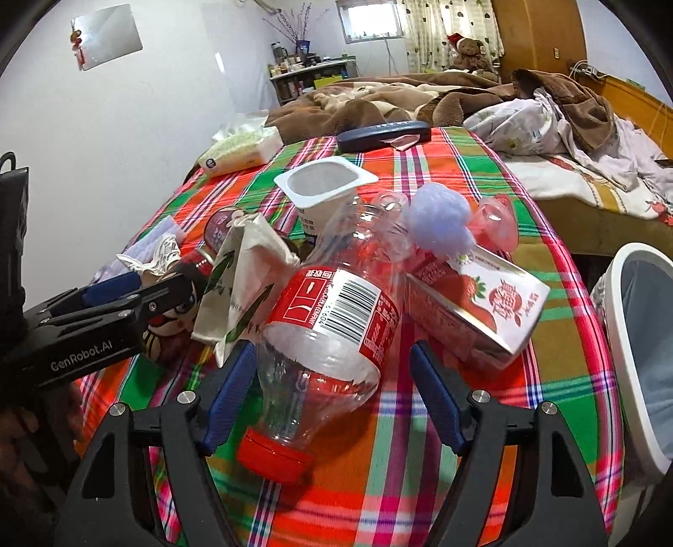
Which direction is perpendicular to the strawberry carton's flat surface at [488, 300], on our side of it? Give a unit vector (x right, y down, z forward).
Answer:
x=-0.21, y=-0.65, z=-0.73
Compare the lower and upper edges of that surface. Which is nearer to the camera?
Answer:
lower
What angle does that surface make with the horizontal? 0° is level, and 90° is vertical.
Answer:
2 degrees
